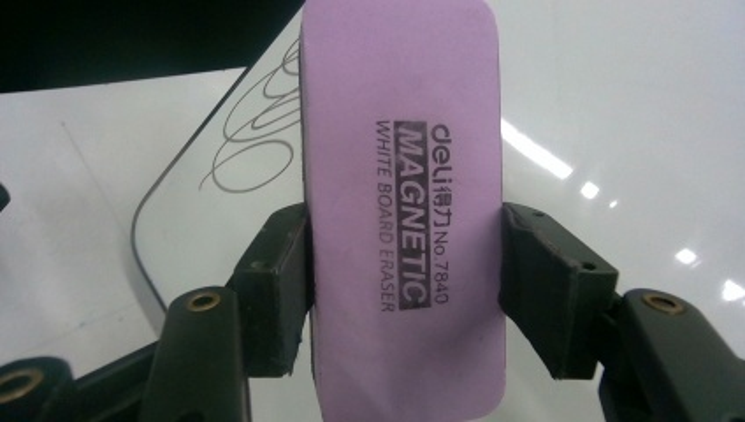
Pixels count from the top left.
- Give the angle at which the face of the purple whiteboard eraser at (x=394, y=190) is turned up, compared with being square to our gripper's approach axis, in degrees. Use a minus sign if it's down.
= 14
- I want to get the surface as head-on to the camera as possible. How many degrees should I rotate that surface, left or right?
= turn it left by 11°
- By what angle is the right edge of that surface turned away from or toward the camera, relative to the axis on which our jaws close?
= away by 7°
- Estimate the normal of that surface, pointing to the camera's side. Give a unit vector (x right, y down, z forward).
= (0.13, 0.08, -0.99)
